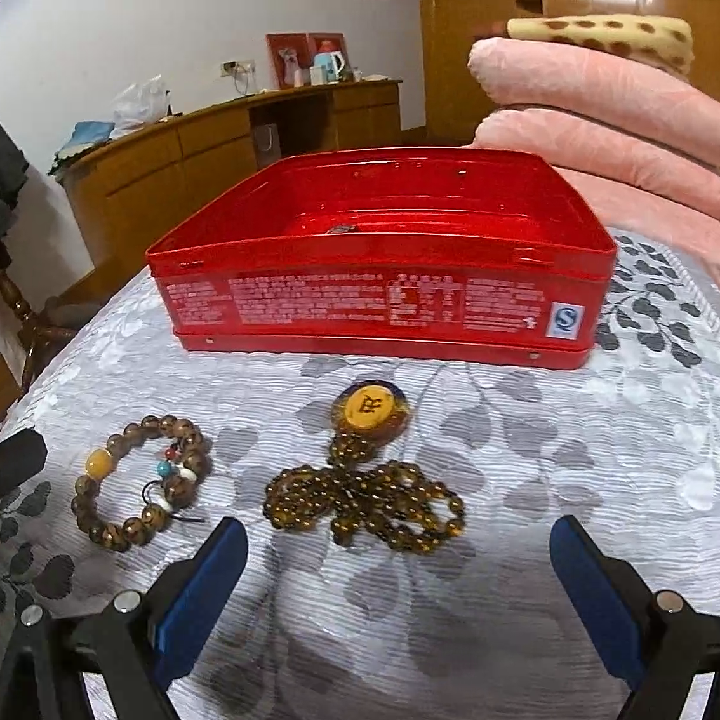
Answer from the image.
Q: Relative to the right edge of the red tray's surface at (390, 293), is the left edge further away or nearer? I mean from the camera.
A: further away
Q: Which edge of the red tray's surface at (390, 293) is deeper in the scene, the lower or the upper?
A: the lower edge
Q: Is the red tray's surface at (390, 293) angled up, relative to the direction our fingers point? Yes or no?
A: no
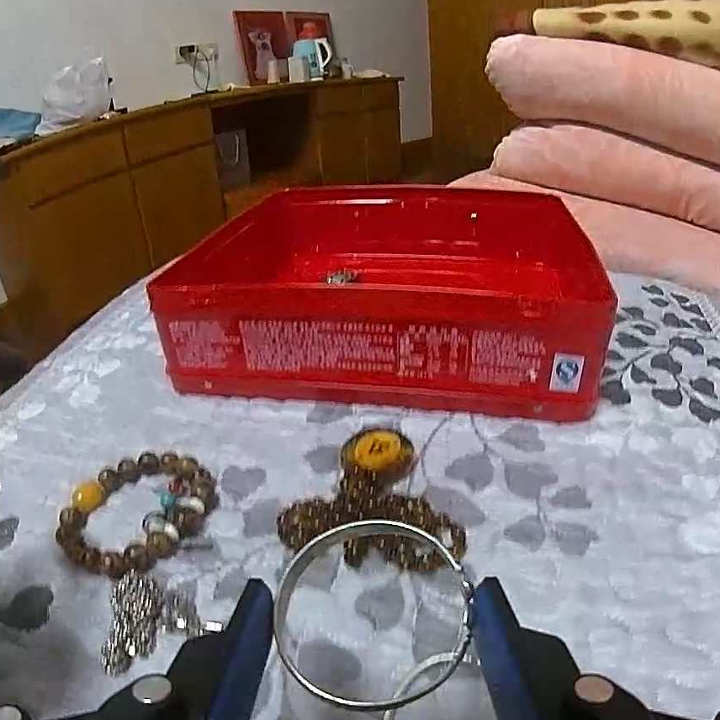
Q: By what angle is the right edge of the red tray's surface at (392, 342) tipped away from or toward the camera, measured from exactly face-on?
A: toward the camera by 10 degrees
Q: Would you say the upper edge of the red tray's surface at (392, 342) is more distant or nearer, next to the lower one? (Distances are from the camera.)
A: nearer
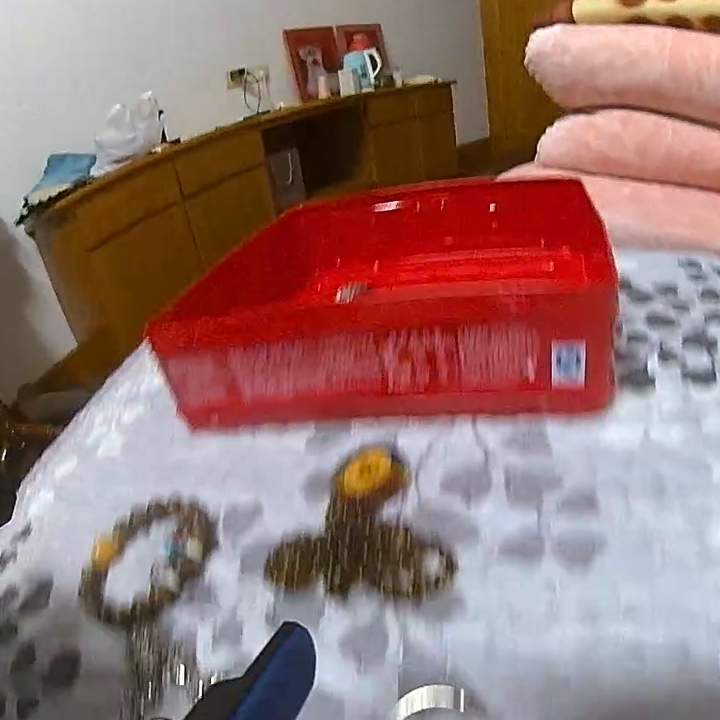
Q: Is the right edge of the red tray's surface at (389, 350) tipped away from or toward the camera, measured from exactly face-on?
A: toward the camera
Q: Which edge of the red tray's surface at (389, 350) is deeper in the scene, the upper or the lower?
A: the lower edge
